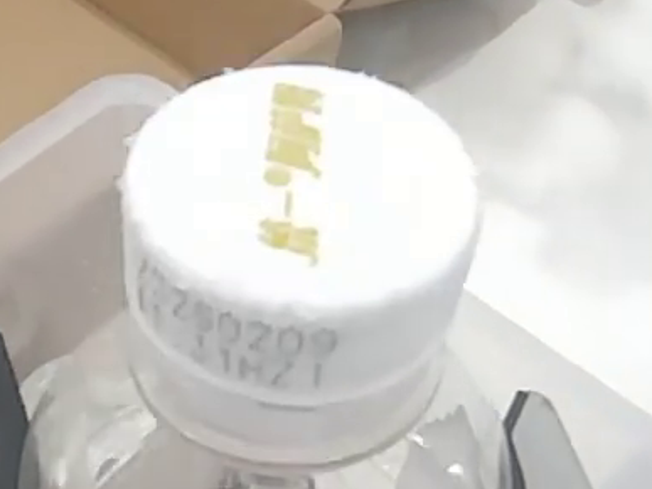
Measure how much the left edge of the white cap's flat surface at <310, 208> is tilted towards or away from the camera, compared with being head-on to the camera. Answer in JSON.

{"direction": "towards", "degrees": 8}

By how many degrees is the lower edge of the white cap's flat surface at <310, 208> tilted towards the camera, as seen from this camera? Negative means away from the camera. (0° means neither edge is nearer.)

45

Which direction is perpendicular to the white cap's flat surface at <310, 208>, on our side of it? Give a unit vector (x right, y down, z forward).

[0.11, -0.67, -0.73]

